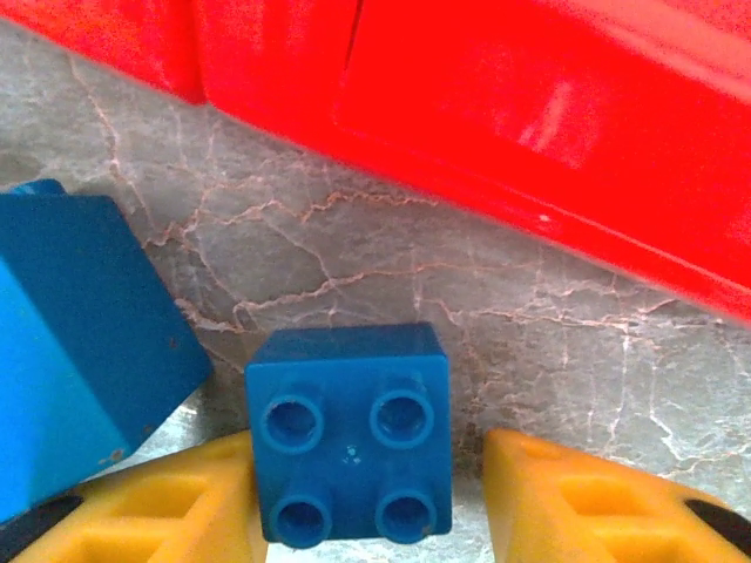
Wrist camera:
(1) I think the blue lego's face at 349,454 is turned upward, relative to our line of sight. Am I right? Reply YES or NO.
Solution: NO
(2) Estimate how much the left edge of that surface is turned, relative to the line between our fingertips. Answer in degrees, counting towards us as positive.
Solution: 0
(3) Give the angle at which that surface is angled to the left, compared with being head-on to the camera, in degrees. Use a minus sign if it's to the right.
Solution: 4
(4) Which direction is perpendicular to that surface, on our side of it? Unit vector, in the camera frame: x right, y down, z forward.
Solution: x=-0.01, y=0.14, z=-0.99
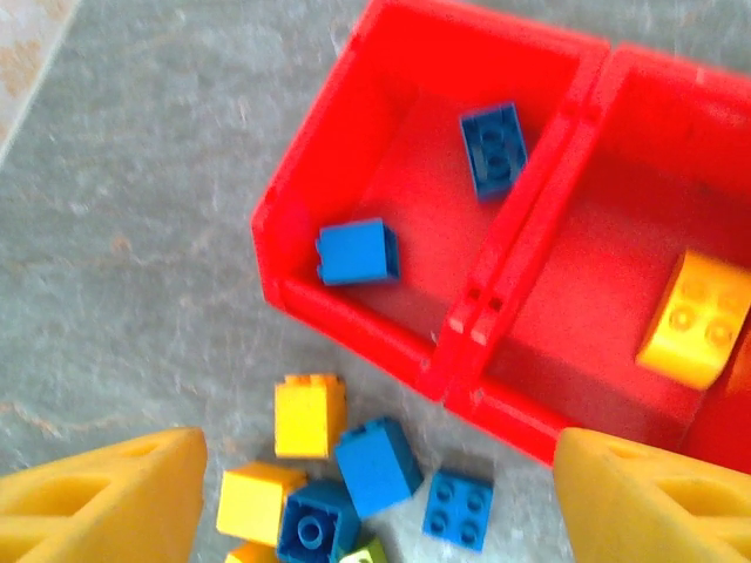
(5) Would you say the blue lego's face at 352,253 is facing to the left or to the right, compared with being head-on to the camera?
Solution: left
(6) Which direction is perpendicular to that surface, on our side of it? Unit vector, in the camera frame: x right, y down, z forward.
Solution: x=-0.30, y=-0.15, z=-0.94
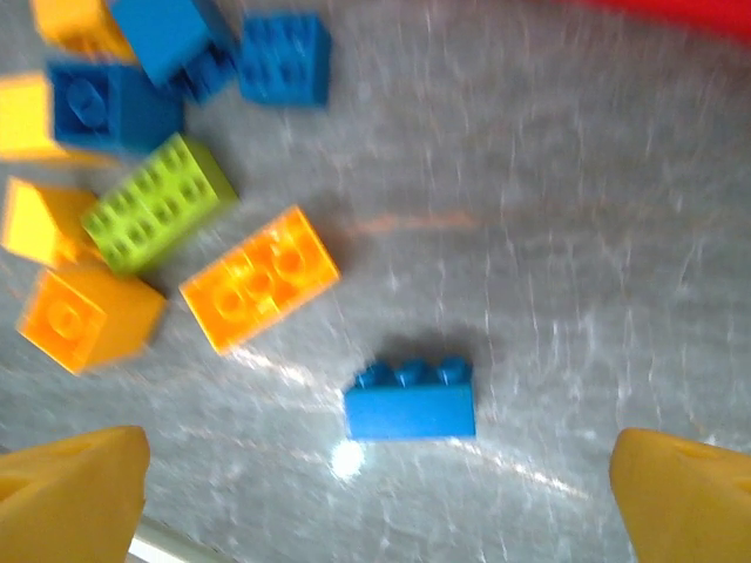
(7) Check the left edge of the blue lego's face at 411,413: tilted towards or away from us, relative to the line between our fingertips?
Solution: away
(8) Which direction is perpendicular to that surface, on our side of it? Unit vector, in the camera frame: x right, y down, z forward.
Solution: x=-0.25, y=0.09, z=-0.96
